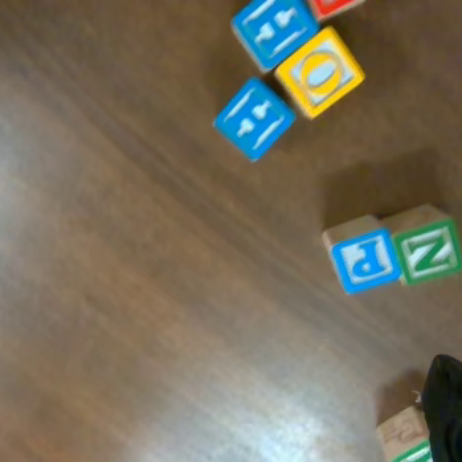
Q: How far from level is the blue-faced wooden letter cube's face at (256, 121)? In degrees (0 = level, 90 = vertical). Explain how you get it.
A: Normal (right, down, forward): [-0.05, 0.28, -0.96]
Up: [-0.07, 0.28, -0.96]
Result: 1°
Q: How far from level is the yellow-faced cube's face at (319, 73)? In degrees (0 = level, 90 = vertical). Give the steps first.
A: Normal (right, down, forward): [-0.04, 0.28, -0.96]
Up: [-0.07, 0.28, -0.96]
Result: 2°
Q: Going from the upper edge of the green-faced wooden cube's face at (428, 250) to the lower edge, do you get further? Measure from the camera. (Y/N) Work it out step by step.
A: Normal (right, down, forward): [-0.07, 0.28, -0.96]
Result: Y
